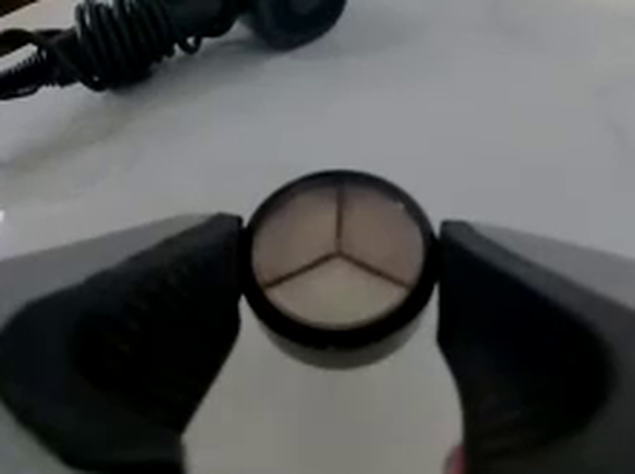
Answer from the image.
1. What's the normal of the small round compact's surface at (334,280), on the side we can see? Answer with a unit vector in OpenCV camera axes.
(-0.08, -0.39, -0.92)
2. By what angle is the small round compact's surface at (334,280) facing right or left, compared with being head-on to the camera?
3 degrees left
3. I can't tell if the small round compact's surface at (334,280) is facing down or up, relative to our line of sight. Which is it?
up
